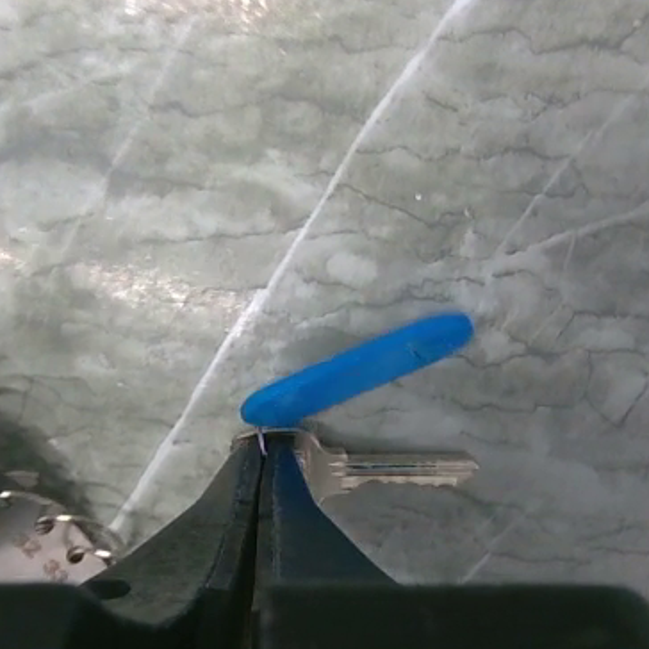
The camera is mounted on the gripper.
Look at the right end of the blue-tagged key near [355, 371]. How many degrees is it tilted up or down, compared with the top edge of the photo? 24° up.
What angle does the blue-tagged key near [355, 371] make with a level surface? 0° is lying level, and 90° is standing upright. 0°.
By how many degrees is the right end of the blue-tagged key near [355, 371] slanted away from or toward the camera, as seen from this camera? 12° toward the camera.
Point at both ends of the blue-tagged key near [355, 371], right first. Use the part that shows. [470, 319] and [243, 421]
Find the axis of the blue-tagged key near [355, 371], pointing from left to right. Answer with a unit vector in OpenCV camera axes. x=0.88, y=-0.42, z=-0.22
